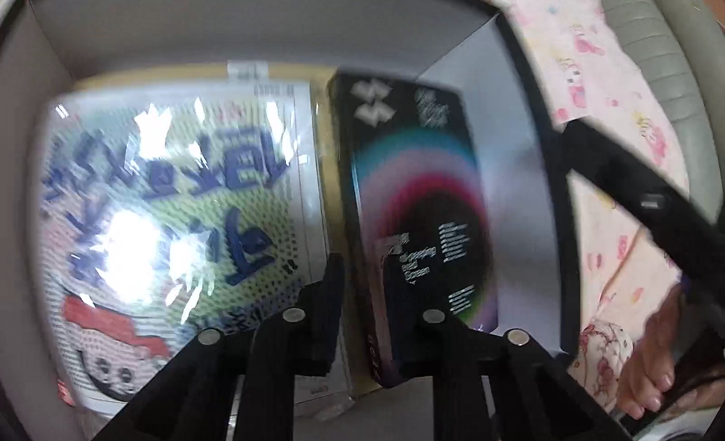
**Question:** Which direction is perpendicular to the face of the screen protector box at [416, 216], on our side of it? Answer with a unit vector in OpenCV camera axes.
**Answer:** [0.52, -0.12, -0.85]

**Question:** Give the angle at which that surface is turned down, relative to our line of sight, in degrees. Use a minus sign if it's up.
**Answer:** -11

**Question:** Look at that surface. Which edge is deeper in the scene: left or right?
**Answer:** Right

